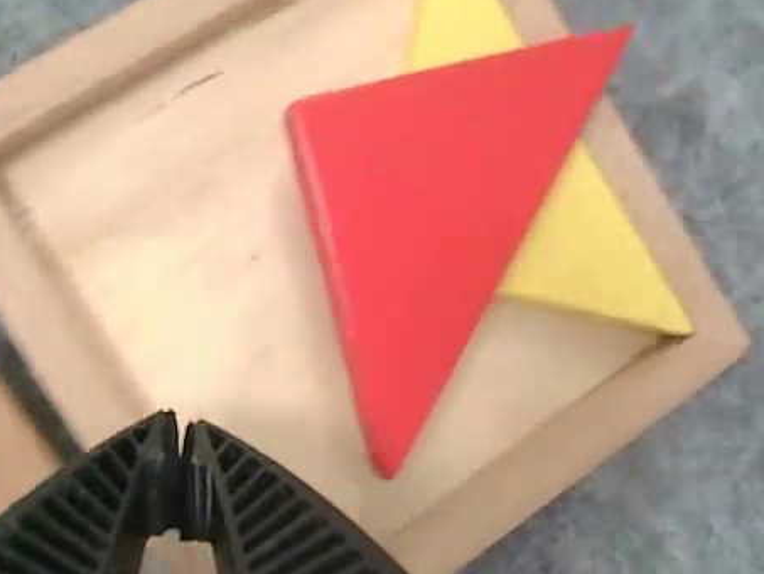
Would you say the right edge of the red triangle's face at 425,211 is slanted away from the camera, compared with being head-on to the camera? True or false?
True.
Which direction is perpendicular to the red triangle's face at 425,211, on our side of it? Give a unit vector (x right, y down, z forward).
[0.37, -0.07, -0.93]
